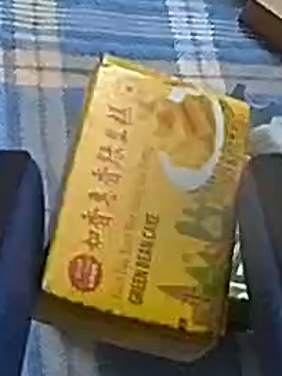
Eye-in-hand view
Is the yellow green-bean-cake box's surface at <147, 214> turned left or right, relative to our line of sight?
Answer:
right
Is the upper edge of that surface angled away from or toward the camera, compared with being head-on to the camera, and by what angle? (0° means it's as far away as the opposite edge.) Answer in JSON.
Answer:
{"direction": "away", "degrees": 21}
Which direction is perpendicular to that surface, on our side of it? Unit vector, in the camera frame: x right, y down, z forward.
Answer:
x=0.24, y=-0.38, z=-0.89
